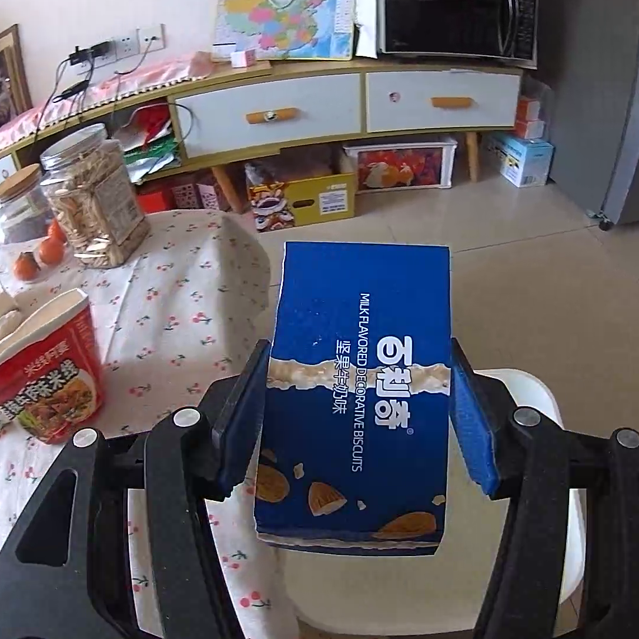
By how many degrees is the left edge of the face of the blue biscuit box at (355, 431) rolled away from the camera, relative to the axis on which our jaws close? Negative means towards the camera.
1
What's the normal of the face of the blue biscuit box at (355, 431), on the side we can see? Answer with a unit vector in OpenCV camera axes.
x=-0.12, y=-0.36, z=-0.93
